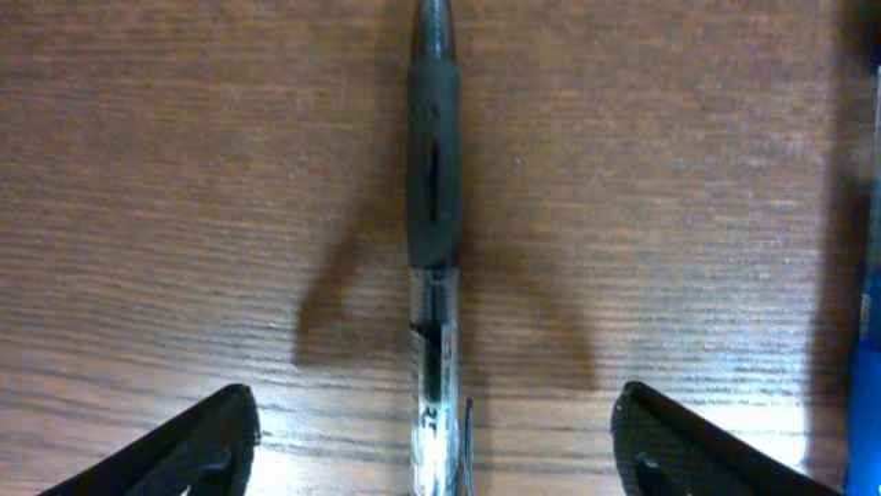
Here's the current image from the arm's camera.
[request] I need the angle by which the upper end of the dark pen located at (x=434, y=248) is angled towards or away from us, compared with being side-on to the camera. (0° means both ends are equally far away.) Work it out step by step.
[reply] Ends: upper (x=434, y=0); lower (x=434, y=495)
Axis, lower to upper (right, down, forward): [0.00, -1.00, -0.09]
Result: 7° towards.
